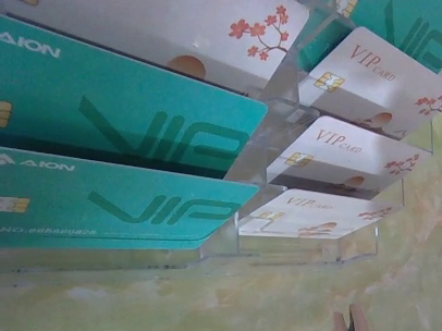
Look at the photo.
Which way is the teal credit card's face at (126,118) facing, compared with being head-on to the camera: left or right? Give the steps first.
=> Normal (right, down, forward): [0.31, 0.70, -0.64]
Result: right
